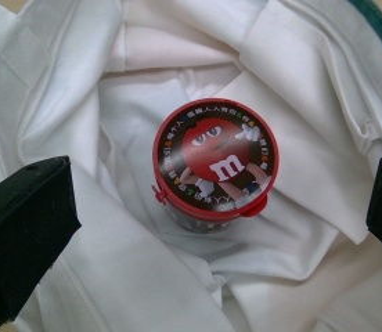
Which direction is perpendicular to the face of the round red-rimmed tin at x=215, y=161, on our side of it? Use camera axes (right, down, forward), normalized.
(-0.02, -0.34, -0.94)
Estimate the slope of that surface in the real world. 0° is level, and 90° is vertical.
5°
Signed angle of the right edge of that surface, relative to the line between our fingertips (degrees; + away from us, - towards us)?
1
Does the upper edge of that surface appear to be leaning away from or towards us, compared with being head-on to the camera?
Away
